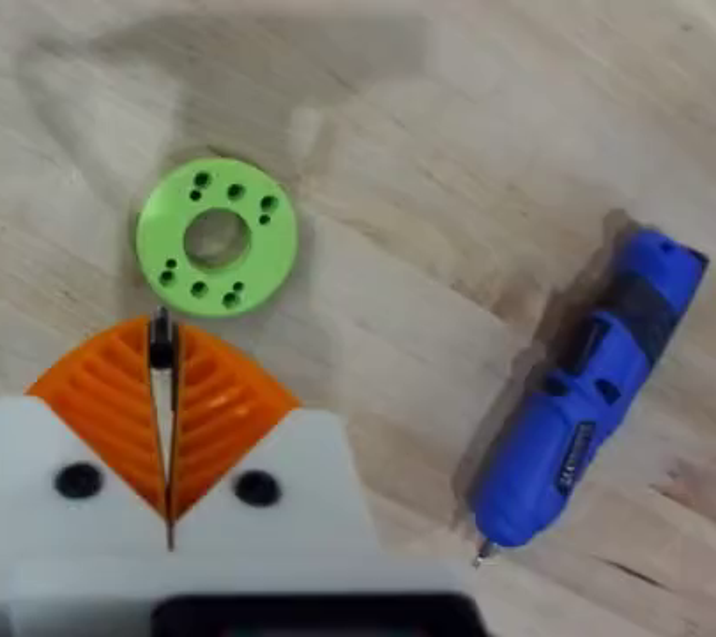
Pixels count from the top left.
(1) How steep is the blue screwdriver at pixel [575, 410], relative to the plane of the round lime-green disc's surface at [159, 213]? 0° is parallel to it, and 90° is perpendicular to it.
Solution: 3 degrees
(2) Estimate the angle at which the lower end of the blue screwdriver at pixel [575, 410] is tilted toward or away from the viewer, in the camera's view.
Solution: 5 degrees away from the viewer
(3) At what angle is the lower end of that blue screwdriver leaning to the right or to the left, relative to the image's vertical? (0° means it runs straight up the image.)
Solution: 33 degrees to the left
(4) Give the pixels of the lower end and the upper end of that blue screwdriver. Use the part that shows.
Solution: [474, 565] and [686, 241]
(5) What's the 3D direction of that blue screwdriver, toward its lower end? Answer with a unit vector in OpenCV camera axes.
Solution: [-0.46, 0.88, 0.11]
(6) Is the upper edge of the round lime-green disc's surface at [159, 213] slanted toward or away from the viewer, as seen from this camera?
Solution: toward the viewer
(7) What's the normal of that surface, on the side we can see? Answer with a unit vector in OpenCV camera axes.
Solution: [0.29, 0.31, -0.90]
